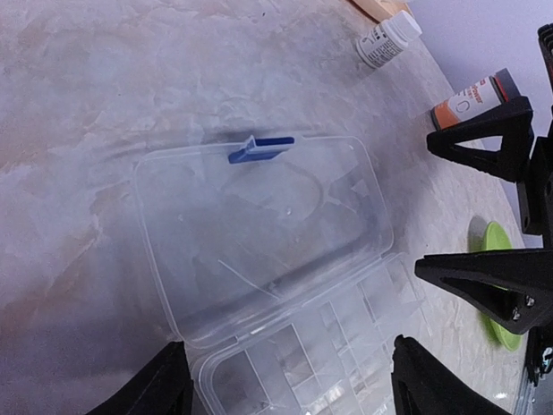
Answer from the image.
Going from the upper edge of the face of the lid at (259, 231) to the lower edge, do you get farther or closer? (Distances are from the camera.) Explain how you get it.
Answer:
Normal (right, down, forward): x=0.57, y=-0.32, z=-0.76
Result: closer
